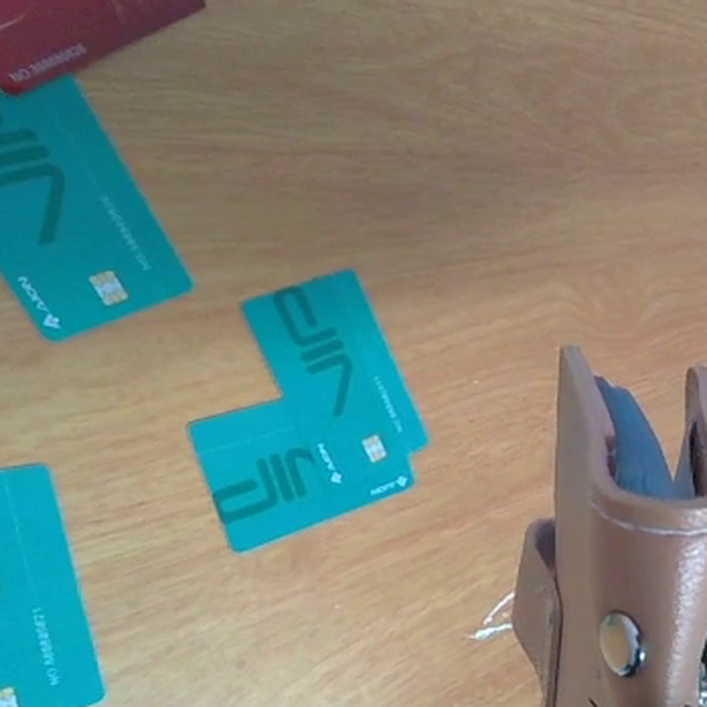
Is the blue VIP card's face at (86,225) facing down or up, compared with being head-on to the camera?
up
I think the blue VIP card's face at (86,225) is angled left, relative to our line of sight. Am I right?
nope
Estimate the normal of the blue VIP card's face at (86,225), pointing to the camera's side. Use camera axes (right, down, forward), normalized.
[0.44, -0.14, -0.89]
